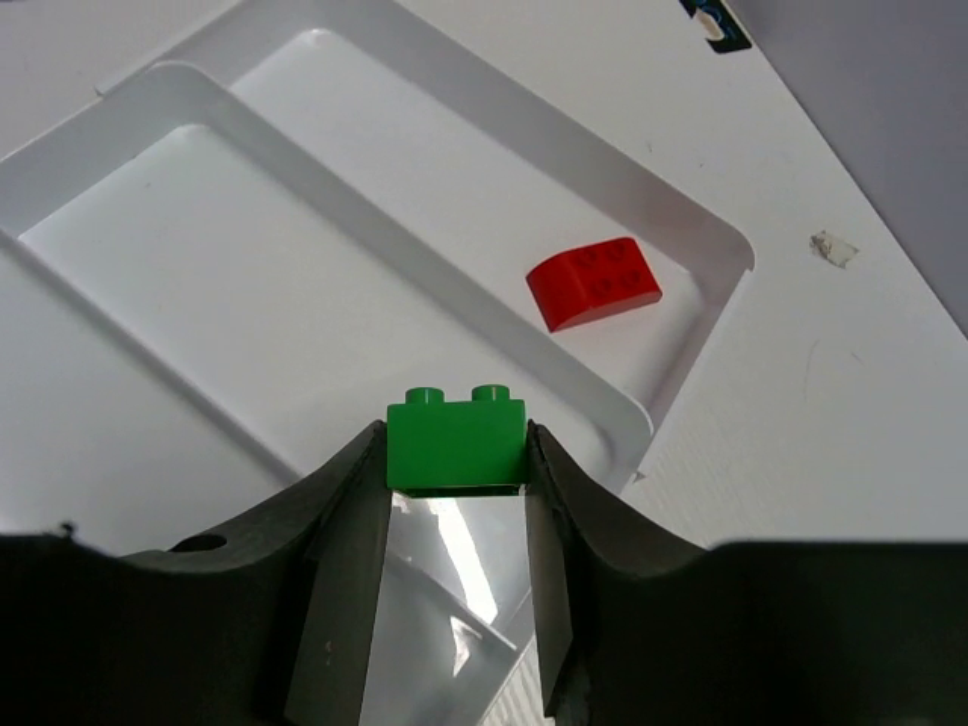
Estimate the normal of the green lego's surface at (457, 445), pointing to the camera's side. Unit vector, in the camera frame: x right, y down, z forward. x=-0.02, y=-0.29, z=-0.96
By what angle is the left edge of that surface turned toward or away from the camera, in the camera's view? 4 deg away
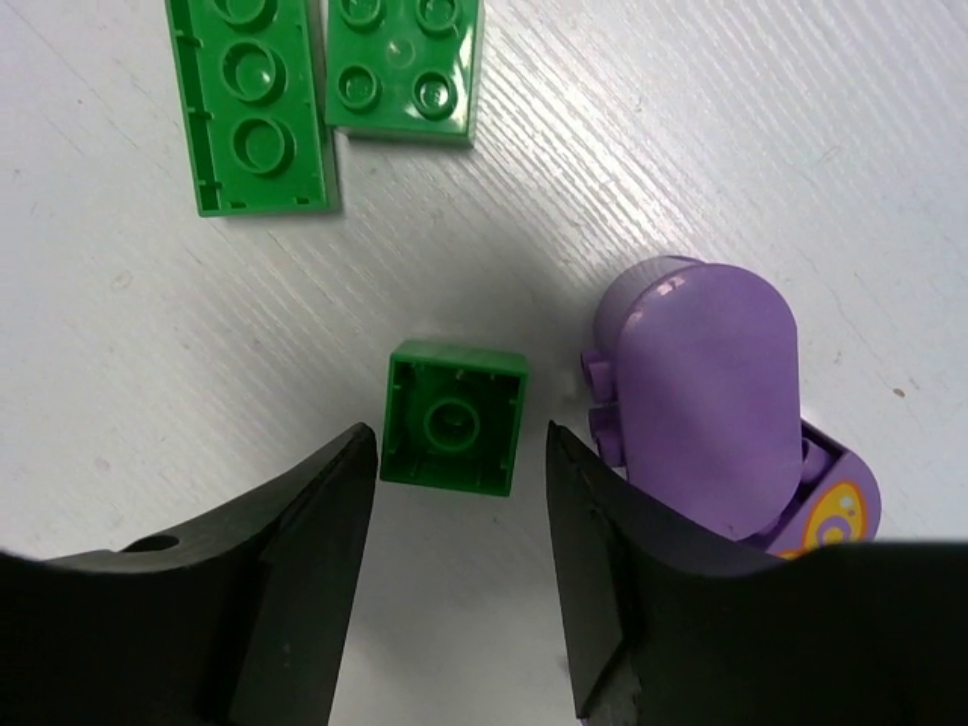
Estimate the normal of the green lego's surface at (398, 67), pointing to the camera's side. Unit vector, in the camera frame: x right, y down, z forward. x=-0.06, y=0.26, z=-0.96
